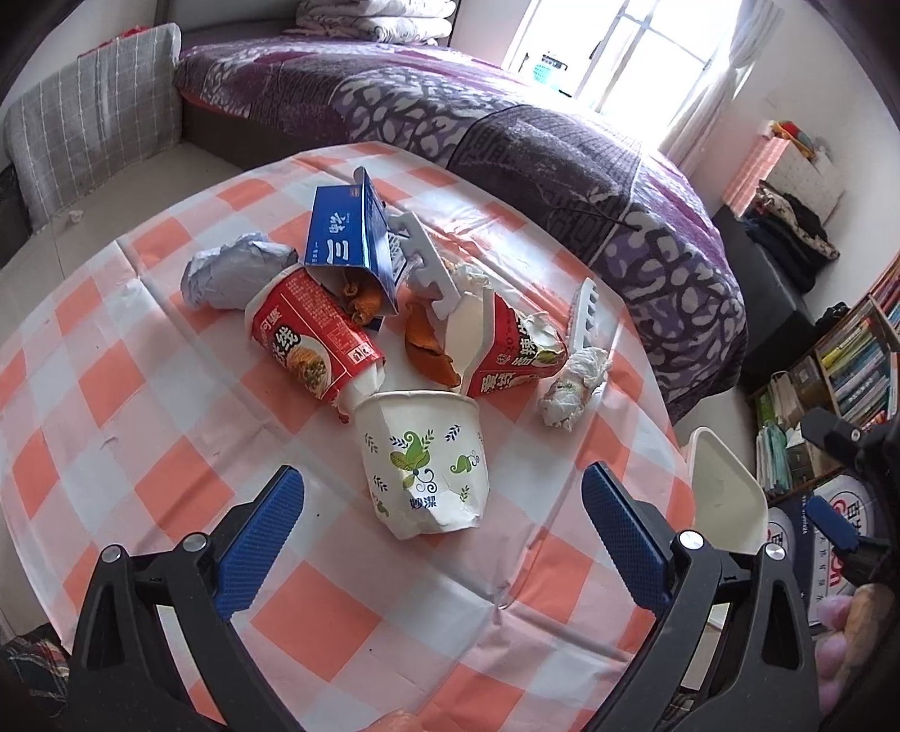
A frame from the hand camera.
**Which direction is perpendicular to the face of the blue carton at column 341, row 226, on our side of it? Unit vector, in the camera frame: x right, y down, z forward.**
[0.23, -0.49, -0.84]

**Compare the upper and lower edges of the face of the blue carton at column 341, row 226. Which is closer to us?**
lower

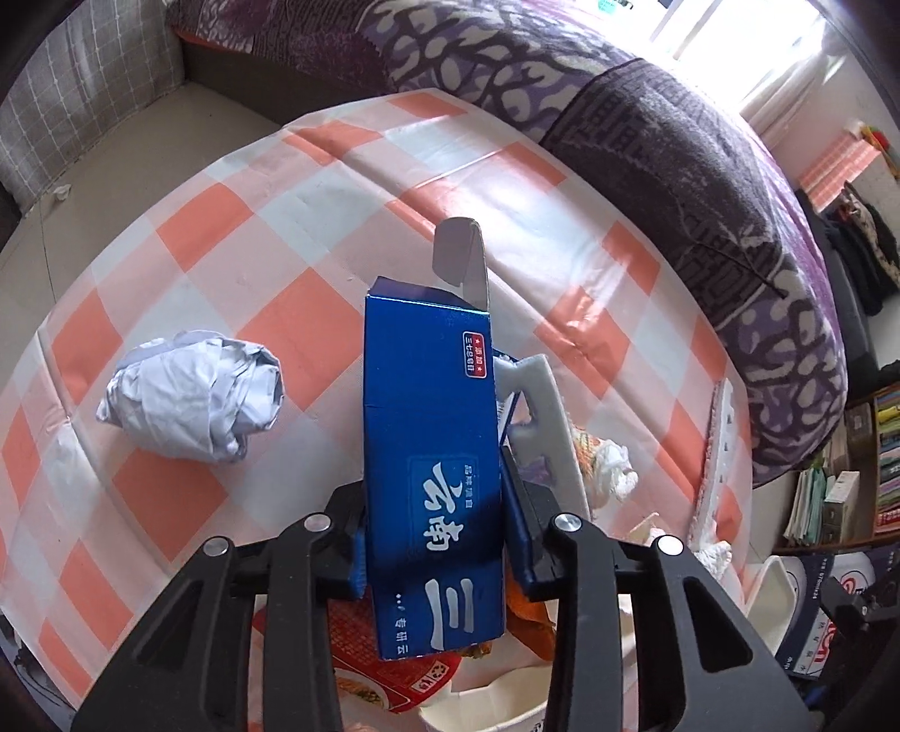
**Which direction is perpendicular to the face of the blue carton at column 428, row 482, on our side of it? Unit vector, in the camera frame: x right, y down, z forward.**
[0.39, -0.24, -0.89]

